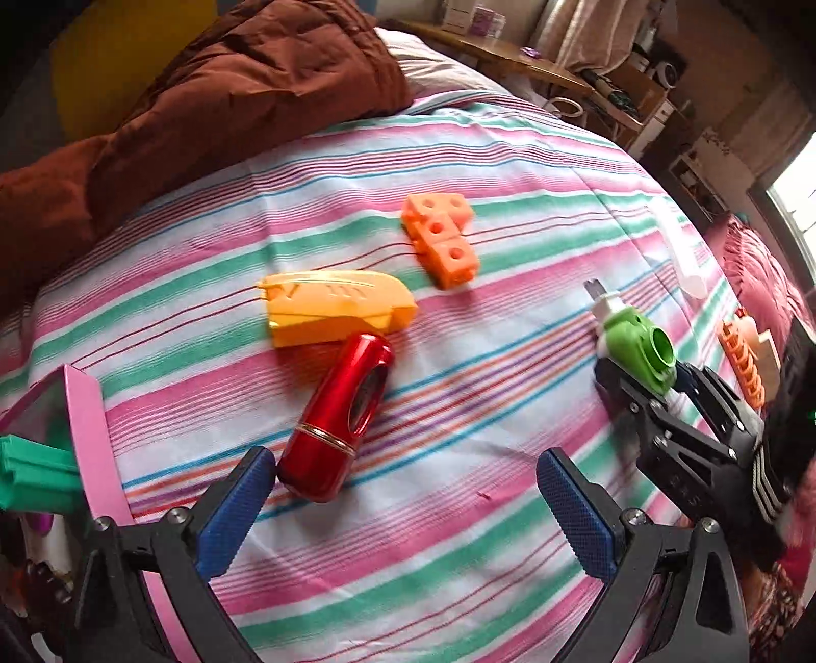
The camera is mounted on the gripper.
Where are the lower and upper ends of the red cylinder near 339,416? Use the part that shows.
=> 301,498 and 379,336
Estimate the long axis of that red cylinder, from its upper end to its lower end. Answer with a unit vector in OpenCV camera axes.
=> x=-0.35, y=0.77, z=-0.53
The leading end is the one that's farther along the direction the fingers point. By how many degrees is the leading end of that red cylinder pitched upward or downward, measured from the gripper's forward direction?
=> Upward by 45 degrees.
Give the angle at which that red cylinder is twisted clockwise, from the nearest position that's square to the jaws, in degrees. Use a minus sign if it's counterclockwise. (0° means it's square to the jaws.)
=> 28
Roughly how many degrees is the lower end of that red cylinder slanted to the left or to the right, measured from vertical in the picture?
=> To the left by 26 degrees.
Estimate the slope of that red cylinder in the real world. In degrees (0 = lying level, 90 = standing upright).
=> 3 degrees.
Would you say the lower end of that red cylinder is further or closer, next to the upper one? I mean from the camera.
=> Closer.
